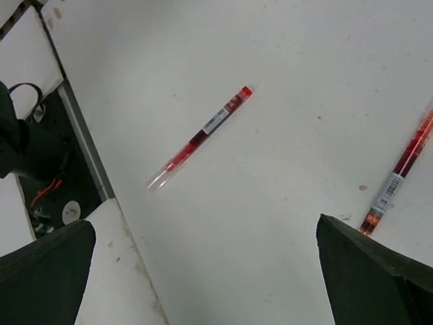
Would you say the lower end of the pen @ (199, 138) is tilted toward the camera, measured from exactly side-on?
no

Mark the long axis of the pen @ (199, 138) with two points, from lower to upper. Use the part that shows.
(149, 189) and (251, 85)

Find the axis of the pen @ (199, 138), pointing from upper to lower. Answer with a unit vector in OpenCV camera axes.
x=-0.69, y=0.67, z=0.26

